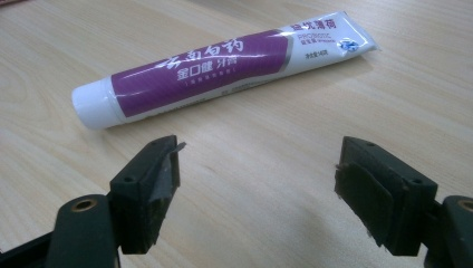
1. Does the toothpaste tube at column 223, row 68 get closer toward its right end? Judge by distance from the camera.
nope
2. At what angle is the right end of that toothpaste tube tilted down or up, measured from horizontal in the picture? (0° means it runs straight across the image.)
up by 17 deg
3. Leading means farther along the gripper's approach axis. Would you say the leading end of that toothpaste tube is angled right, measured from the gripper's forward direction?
yep
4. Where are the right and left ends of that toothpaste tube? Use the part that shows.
column 373, row 23 and column 77, row 113
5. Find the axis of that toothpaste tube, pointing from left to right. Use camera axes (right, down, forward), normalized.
x=0.92, y=-0.33, z=0.19
